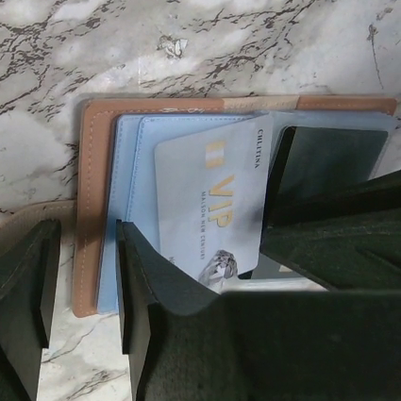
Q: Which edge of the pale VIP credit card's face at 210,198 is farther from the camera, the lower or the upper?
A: lower
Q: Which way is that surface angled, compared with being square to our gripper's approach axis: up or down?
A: up
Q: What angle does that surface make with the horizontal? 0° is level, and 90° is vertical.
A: 1°
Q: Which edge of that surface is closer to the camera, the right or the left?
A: left
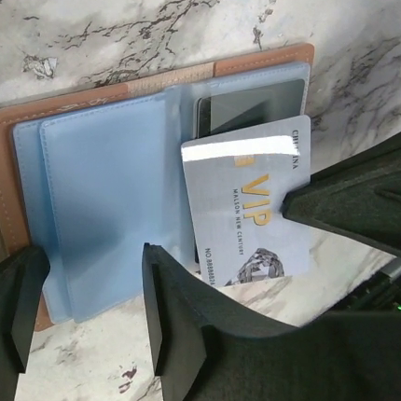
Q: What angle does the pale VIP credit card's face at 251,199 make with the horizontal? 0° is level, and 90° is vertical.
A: 25°
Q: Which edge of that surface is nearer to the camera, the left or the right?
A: left
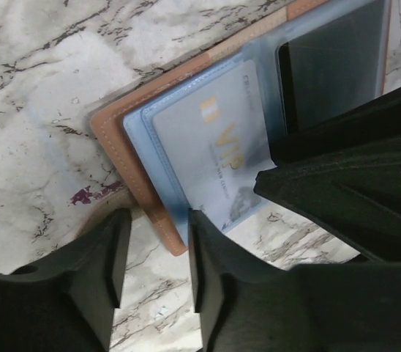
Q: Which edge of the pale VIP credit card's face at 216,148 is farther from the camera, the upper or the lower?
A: lower
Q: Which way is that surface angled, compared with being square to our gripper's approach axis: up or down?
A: up
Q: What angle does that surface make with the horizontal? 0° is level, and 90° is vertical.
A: 4°
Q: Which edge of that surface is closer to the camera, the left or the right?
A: left
